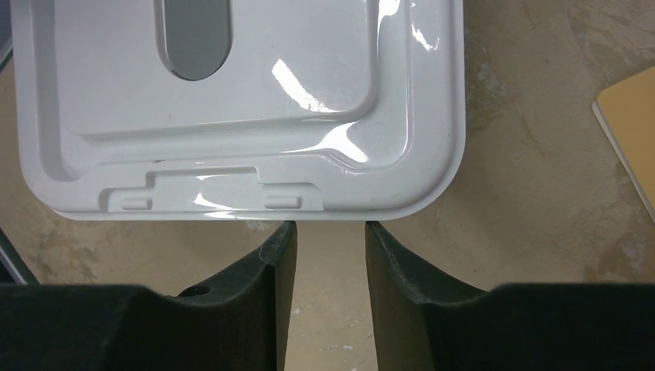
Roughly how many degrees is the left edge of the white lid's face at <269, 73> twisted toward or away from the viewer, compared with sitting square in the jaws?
Away by 13°
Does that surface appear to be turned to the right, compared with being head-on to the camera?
No
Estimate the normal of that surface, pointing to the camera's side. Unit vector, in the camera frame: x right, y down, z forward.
(-0.25, 0.07, -0.97)
